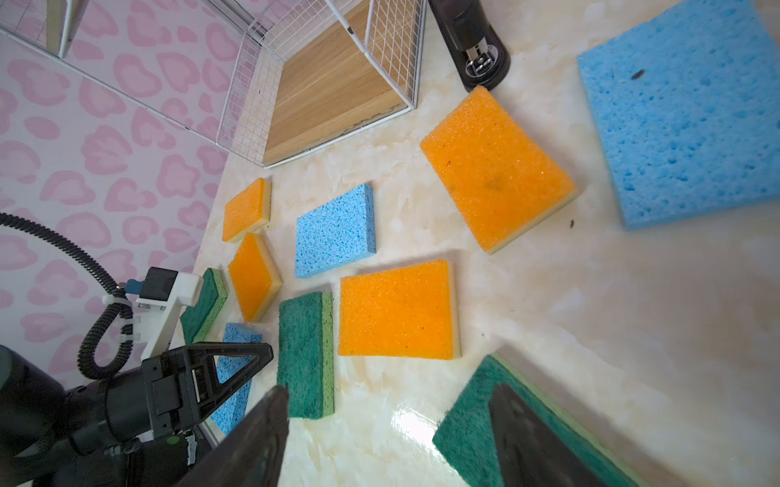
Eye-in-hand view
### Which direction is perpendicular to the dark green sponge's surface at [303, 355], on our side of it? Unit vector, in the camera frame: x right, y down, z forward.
(-0.58, -0.24, -0.78)

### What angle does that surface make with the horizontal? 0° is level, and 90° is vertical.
1°

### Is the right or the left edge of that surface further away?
The left edge

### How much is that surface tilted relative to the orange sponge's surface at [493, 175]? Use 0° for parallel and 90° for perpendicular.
1°

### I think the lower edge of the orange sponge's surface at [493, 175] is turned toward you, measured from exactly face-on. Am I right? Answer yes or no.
Yes

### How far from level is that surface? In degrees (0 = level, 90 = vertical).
1°

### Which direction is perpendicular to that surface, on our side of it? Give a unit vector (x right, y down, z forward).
(-0.59, -0.22, -0.78)

